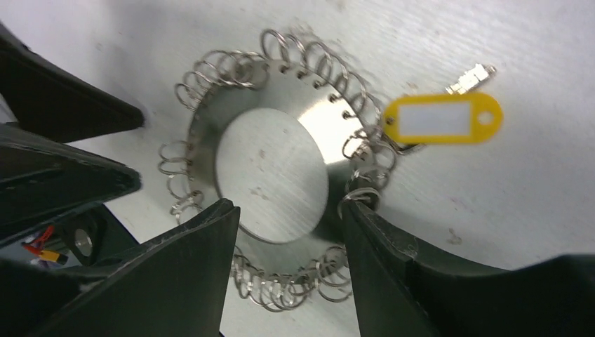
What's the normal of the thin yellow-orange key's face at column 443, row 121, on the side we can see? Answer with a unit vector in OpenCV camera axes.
x=-0.48, y=0.17, z=-0.86

